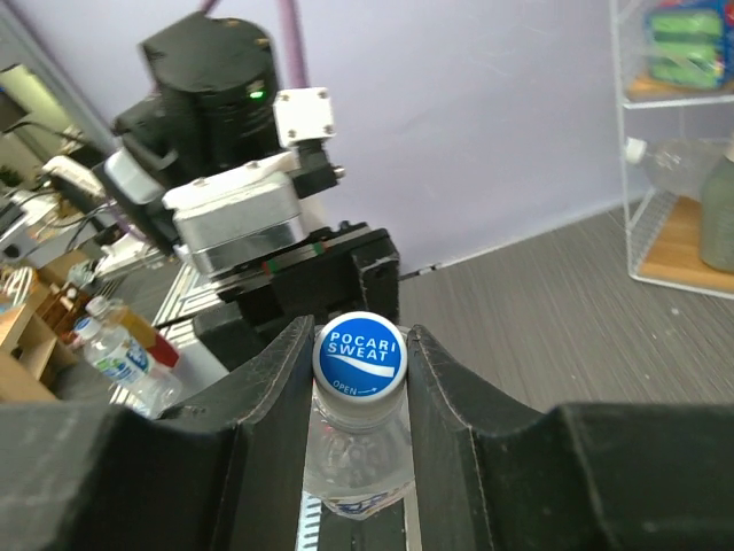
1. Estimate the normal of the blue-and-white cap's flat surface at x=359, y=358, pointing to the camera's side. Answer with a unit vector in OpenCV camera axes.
[0.02, -0.40, -0.91]
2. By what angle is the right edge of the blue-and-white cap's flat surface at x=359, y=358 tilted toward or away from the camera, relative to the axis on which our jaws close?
Away from the camera by 1 degree
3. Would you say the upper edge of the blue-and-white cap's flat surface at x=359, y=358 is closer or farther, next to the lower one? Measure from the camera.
Farther
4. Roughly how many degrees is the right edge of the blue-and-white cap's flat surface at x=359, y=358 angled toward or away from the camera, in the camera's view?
0 degrees
